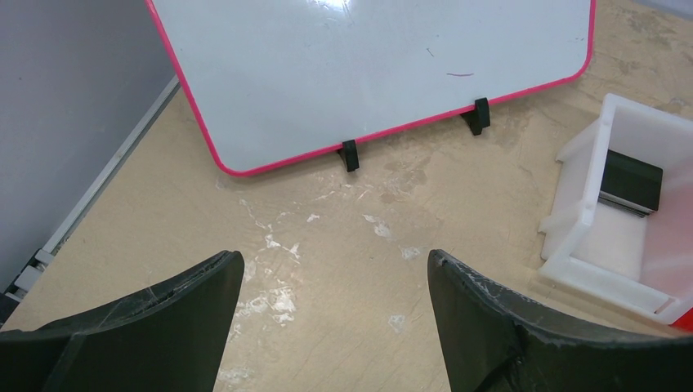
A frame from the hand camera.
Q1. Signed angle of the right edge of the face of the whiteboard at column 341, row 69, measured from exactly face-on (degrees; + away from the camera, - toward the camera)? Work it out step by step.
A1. Normal (right, down, forward): (0.18, 0.40, -0.90)
Result: 9

